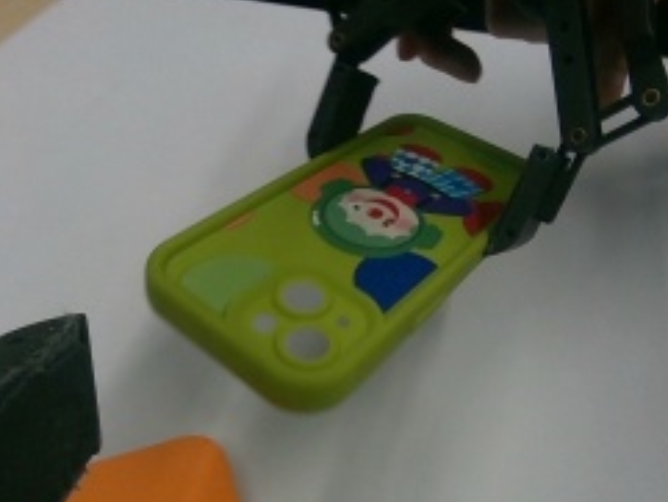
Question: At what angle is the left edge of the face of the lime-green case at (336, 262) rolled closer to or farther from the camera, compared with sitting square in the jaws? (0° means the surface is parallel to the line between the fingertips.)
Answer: 6 degrees closer to the camera

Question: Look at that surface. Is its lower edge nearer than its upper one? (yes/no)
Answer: yes

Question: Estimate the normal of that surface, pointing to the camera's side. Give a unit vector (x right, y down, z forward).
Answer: (0.10, -0.76, -0.64)

